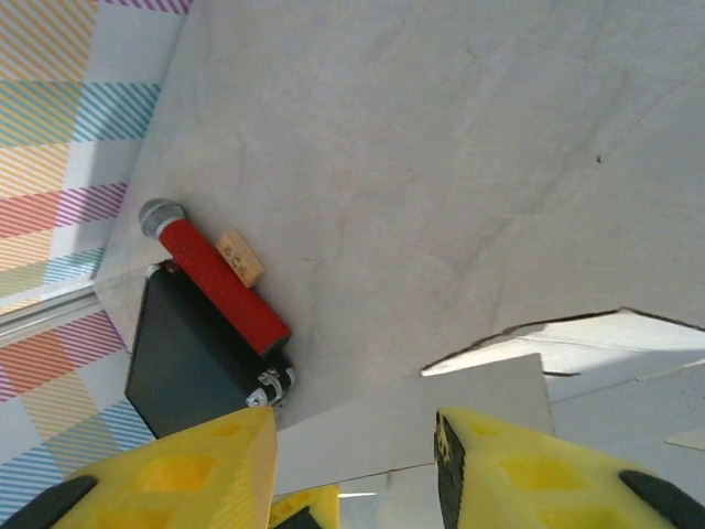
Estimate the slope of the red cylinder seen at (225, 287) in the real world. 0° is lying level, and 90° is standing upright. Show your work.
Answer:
Ends: upper (169, 222); lower (277, 348)
Axis, lower to upper (right, down, forward): [-0.68, -0.69, 0.25]
Up: [-0.60, 0.30, -0.74]
Result: 1°
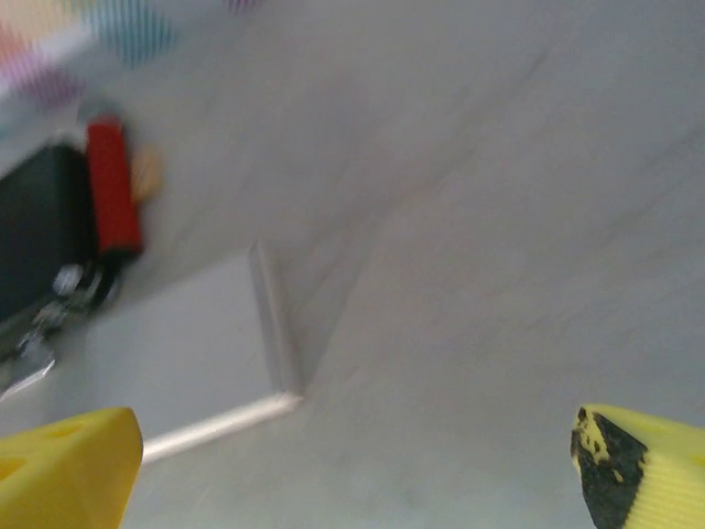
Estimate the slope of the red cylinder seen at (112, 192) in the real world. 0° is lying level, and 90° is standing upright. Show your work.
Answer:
Ends: upper (101, 116); lower (122, 263)
Axis, lower to upper (right, down, forward): [-0.34, -0.85, 0.40]
Up: [-0.38, -0.30, -0.88]
Result: 2°
